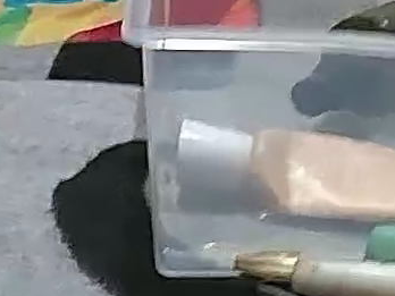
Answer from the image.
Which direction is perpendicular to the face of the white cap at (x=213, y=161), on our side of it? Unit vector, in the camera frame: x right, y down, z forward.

[-0.02, 0.54, -0.84]

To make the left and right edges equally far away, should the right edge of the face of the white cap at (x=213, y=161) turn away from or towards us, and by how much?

0°

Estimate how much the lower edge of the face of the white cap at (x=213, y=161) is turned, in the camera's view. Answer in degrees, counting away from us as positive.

34

